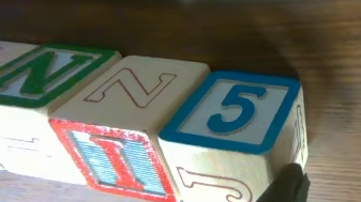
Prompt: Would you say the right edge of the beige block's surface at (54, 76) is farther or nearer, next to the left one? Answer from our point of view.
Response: nearer

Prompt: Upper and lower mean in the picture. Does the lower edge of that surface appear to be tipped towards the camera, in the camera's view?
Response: yep

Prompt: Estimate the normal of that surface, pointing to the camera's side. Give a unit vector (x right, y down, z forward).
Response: [-0.29, -0.73, -0.62]

